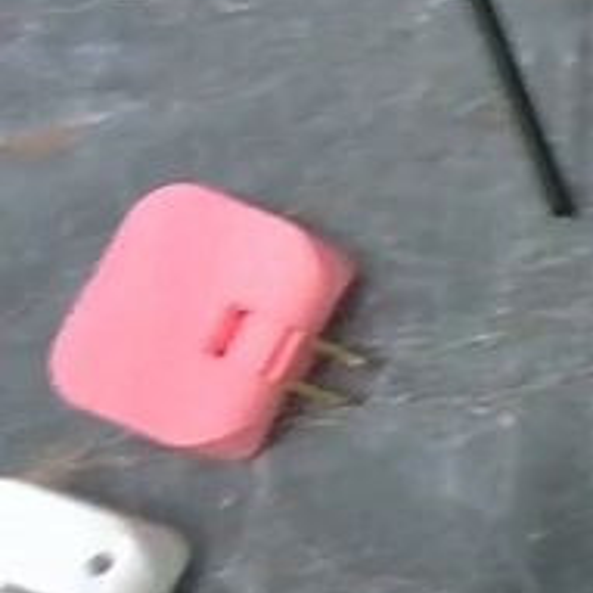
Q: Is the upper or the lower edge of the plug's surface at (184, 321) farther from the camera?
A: Upper.
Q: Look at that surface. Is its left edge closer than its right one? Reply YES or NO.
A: NO
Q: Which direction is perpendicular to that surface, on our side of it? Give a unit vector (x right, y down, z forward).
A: (-0.61, -0.31, -0.73)
